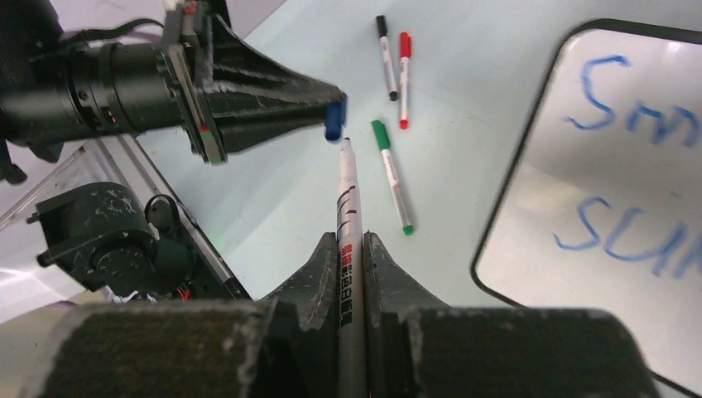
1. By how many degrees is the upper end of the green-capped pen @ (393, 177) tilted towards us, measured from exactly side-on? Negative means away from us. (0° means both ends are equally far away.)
-29
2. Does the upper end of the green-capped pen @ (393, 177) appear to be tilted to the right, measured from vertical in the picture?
No
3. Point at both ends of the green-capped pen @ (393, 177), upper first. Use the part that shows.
(377, 119) and (408, 235)
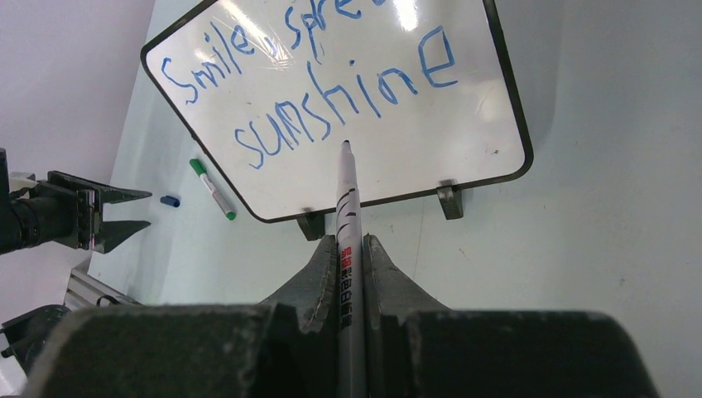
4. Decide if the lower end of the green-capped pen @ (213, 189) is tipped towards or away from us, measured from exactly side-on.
Towards
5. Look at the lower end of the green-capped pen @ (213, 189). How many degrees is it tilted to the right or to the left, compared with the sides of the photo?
Right by 34°
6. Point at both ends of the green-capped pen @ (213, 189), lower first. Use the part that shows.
(233, 219) and (192, 158)
